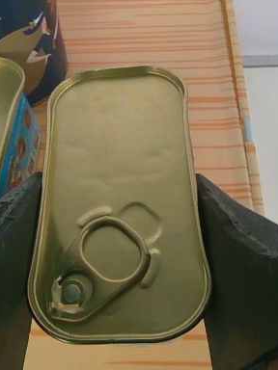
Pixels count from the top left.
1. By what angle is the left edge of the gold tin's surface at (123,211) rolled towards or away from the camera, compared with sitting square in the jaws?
7 degrees away.
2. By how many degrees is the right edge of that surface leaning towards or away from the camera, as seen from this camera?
7 degrees towards.
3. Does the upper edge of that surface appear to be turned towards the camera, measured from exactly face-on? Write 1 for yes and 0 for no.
0
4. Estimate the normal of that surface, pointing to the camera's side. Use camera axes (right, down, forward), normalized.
x=-0.07, y=-0.43, z=-0.90
